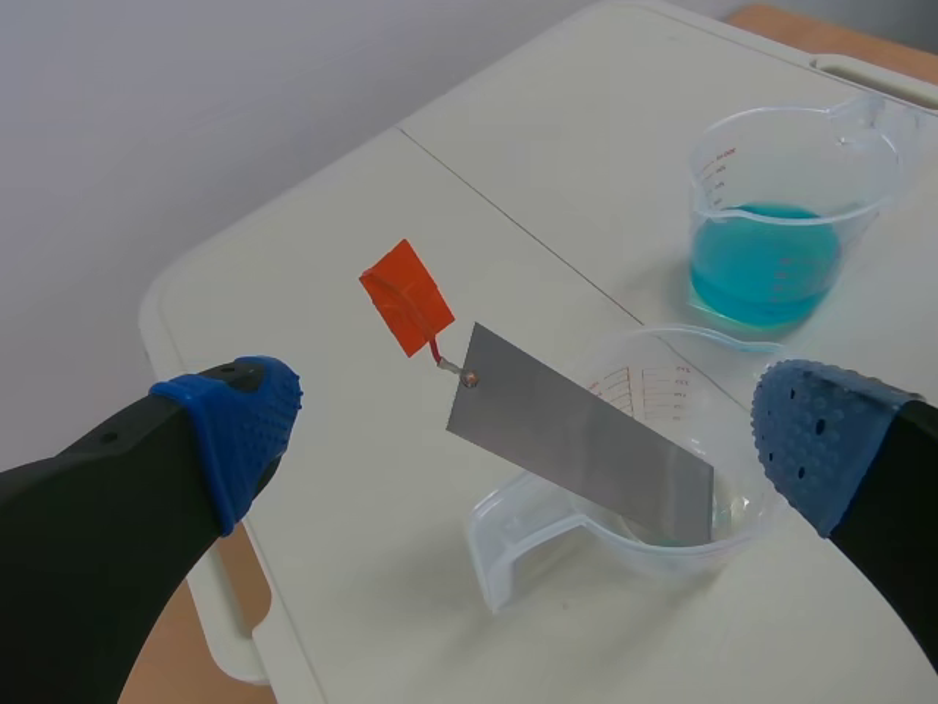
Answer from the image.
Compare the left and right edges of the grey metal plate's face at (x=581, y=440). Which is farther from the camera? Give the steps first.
Normal (right, down, forward): [0.59, -0.19, -0.79]
Result: The right edge
